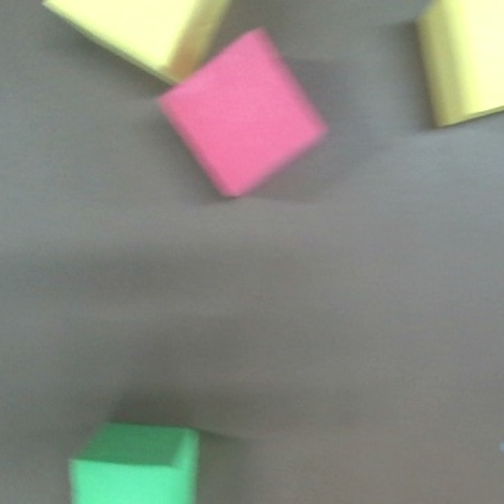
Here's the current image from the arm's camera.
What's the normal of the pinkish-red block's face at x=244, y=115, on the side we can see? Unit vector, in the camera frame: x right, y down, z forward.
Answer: [-0.10, 0.07, -0.99]
